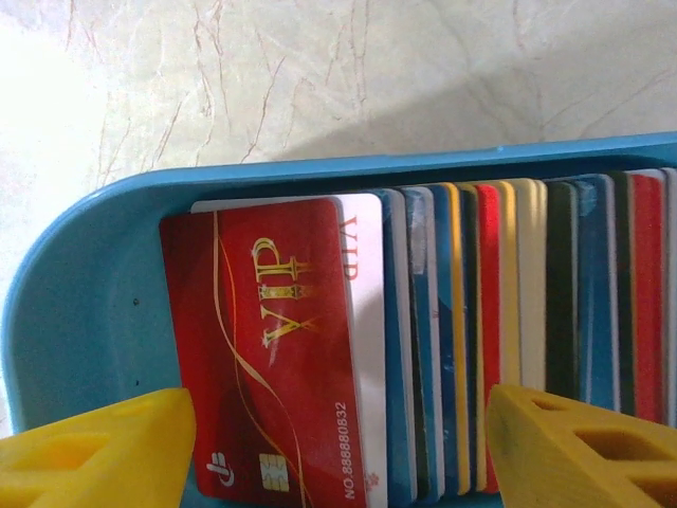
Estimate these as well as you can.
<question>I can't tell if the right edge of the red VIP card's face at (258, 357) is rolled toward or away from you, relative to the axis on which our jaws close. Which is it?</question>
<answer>Toward</answer>
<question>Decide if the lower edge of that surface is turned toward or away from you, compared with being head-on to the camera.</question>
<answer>Away</answer>
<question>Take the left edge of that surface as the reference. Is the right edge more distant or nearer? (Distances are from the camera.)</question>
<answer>Nearer</answer>
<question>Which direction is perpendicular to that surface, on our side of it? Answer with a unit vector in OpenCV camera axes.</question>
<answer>(-0.25, 0.17, -0.95)</answer>
